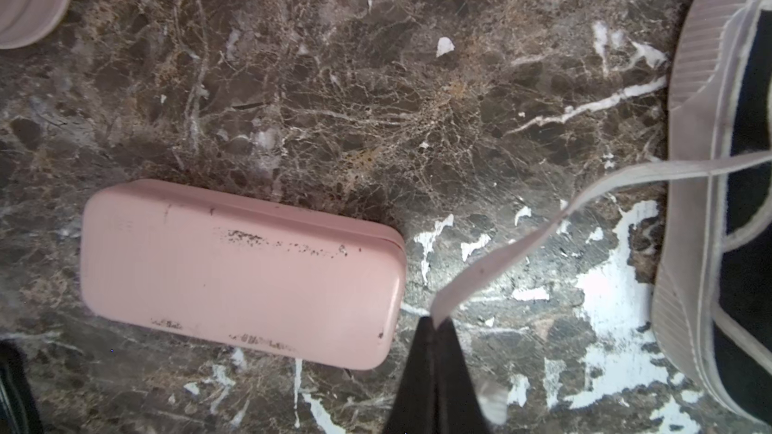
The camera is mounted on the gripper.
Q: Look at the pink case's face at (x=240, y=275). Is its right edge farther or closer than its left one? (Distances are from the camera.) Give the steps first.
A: Normal (right, down, forward): (-0.12, 0.34, -0.93)
Result: closer
